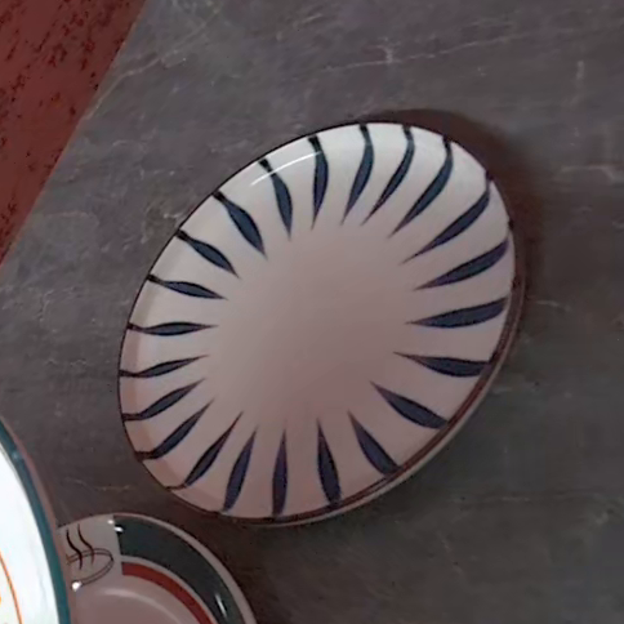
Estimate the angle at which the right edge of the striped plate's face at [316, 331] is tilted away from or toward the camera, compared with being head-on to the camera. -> Toward by 32°.
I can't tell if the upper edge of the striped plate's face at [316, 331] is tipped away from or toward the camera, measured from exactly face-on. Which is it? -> Away.
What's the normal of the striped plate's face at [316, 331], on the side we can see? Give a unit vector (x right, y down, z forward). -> [-0.48, -0.47, -0.74]
